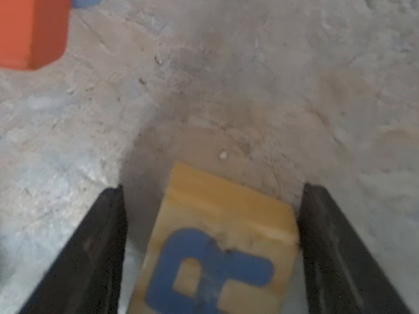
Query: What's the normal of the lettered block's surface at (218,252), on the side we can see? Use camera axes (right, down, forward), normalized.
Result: (-0.02, 0.35, -0.94)
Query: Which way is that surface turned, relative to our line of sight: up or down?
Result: down
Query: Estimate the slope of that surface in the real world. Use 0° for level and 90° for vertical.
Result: 4 deg
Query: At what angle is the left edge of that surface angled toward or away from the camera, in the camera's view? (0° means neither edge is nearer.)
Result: 0 deg
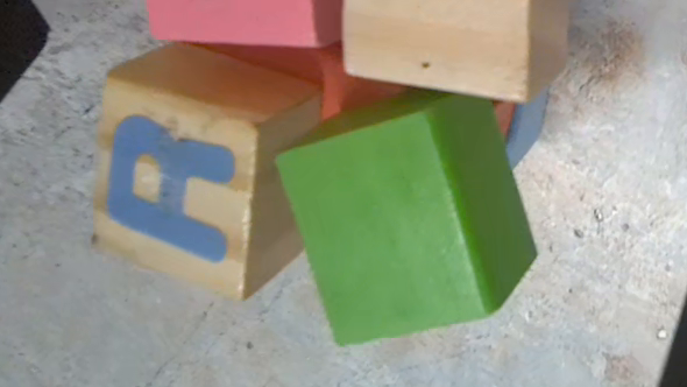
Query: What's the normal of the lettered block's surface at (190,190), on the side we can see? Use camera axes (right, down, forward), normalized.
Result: (-0.60, 0.41, -0.69)
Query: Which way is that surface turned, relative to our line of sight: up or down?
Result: down
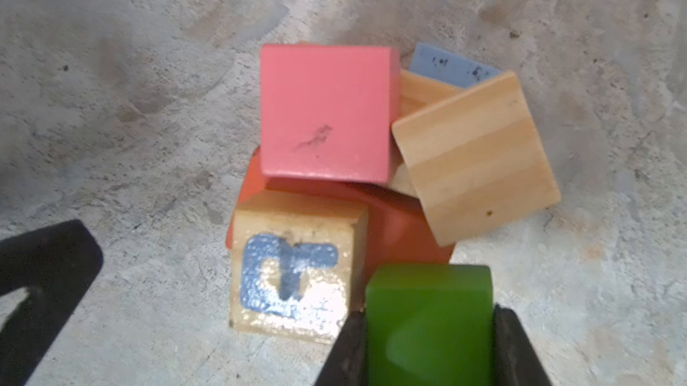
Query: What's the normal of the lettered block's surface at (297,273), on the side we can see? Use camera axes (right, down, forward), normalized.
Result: (-0.30, 0.26, -0.92)
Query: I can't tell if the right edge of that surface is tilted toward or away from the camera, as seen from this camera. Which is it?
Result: toward
